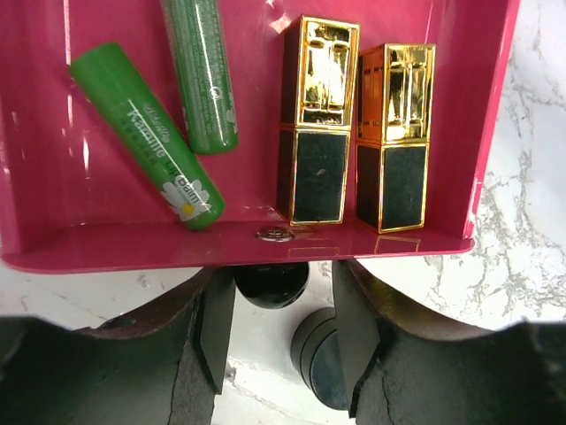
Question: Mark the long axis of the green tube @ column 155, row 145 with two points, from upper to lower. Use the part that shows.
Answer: column 88, row 51 and column 211, row 223

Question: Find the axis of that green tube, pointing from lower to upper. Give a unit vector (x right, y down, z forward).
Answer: [-0.50, -0.80, -0.33]

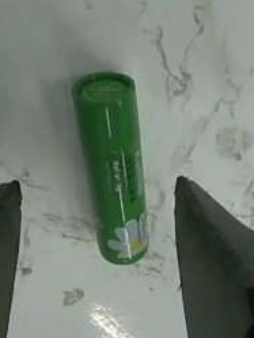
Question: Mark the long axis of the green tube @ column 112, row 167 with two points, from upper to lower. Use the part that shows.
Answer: column 99, row 73 and column 125, row 264

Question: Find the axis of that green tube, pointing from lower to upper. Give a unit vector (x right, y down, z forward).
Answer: [-0.09, -0.80, -0.59]

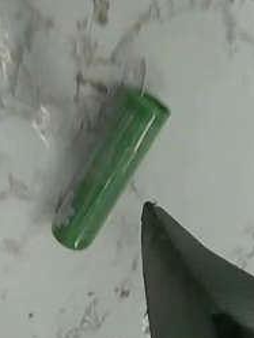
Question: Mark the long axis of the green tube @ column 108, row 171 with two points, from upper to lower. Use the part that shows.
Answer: column 151, row 95 and column 65, row 246

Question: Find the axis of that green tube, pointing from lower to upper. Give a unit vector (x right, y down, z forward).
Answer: [0.48, -0.83, -0.29]

